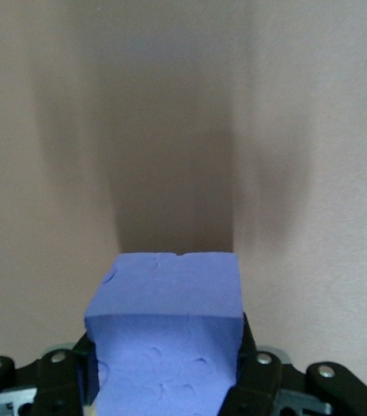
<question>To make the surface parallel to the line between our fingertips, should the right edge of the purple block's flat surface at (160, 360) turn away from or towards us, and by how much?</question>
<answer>turn it 4° away from us</answer>
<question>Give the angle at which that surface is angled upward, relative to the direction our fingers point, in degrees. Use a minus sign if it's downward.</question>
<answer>-8</answer>
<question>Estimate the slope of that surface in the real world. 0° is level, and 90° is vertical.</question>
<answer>12°</answer>
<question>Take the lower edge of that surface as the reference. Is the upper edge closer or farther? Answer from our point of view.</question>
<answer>closer</answer>
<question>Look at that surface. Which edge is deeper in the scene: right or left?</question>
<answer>left</answer>
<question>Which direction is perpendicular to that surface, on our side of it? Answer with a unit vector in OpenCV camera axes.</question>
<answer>x=-0.10, y=0.22, z=-0.97</answer>
